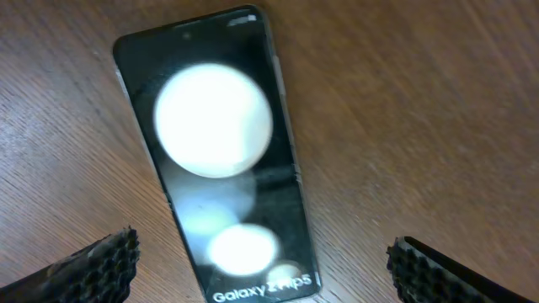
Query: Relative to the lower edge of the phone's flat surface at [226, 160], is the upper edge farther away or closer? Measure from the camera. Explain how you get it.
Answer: Normal (right, down, forward): [0.02, 0.28, -0.96]
Result: closer
